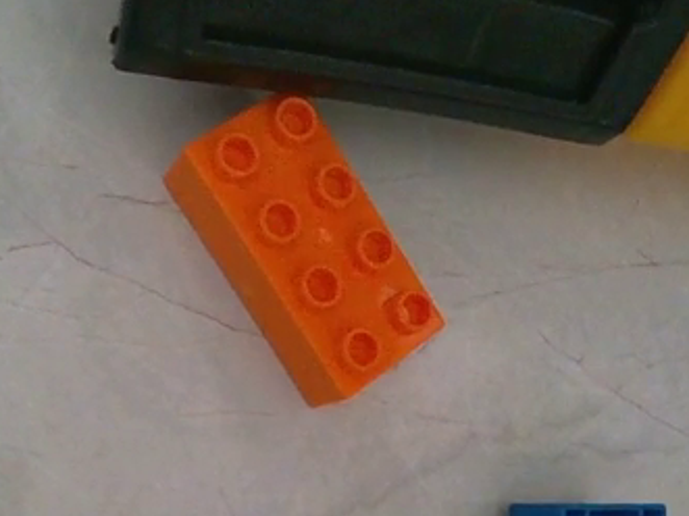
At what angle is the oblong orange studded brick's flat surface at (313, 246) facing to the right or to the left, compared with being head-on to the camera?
24° to the right.

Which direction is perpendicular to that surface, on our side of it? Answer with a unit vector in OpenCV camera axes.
(0.42, -0.25, -0.87)

